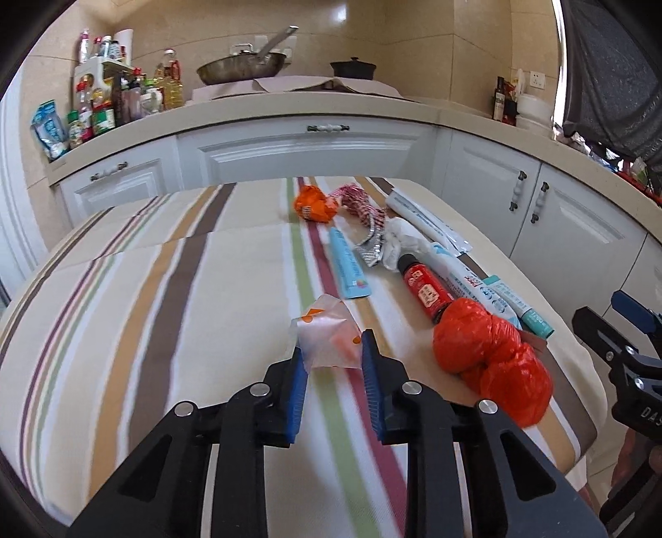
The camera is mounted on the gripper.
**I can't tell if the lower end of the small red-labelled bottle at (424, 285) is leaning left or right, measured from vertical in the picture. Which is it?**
Right.

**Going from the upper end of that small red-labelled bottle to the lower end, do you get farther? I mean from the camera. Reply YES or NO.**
NO

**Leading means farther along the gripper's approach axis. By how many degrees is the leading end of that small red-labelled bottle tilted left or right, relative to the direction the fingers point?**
13 deg left.

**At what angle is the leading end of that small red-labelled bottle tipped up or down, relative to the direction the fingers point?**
22 deg up.

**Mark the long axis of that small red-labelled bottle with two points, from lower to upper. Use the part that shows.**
(446, 315) and (401, 255)

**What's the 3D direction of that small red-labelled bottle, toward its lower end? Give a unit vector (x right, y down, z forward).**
(0.21, 0.56, -0.80)

